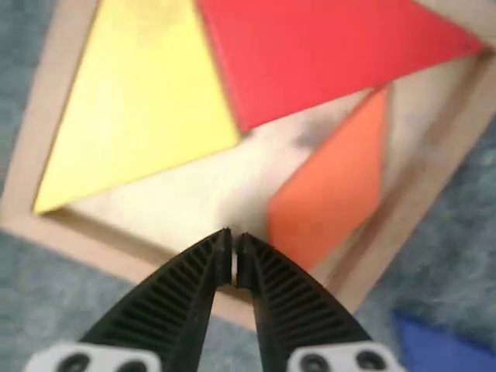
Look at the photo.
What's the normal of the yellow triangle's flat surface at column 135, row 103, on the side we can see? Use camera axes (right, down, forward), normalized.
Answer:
x=-0.02, y=0.33, z=-0.95
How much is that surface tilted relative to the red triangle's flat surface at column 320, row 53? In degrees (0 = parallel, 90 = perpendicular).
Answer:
1°
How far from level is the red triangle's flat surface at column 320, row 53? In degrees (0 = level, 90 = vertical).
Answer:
1°
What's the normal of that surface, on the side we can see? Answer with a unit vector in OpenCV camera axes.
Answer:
x=-0.01, y=0.33, z=-0.94
